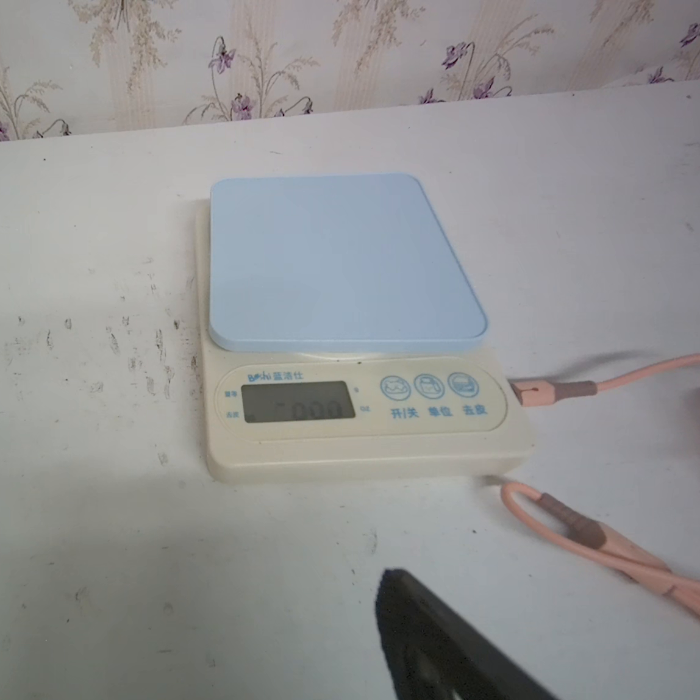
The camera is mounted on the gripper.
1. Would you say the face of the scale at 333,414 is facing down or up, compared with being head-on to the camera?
Up.
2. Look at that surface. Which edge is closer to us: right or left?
The left edge.
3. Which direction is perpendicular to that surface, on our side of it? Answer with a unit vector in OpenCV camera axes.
x=0.27, y=-0.53, z=-0.80
